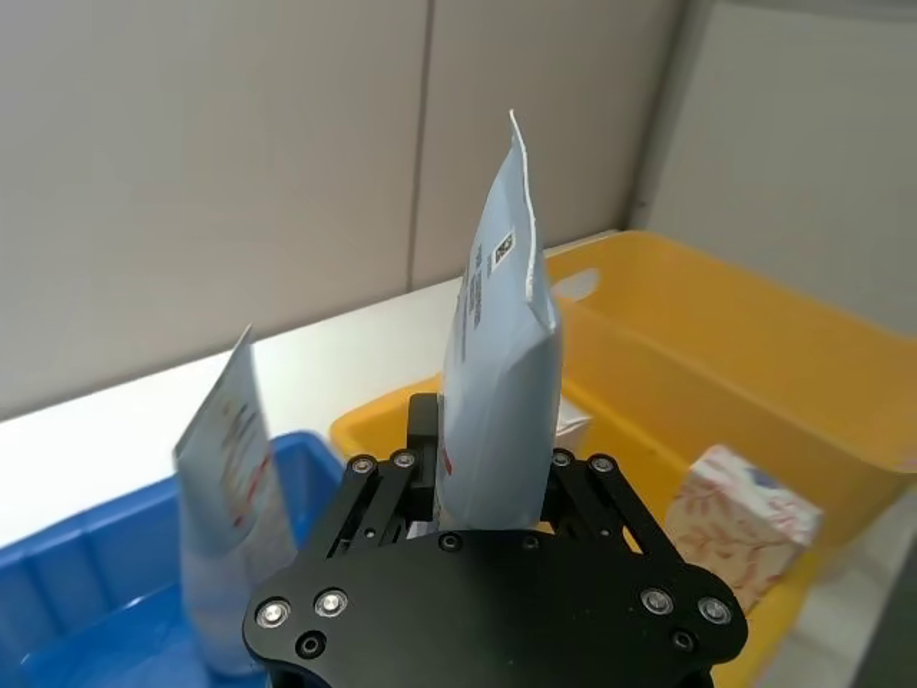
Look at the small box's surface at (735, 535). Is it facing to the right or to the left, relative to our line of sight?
Left.
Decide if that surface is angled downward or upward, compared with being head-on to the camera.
Down.
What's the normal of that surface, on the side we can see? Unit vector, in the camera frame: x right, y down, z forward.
(-0.75, 0.29, -0.59)
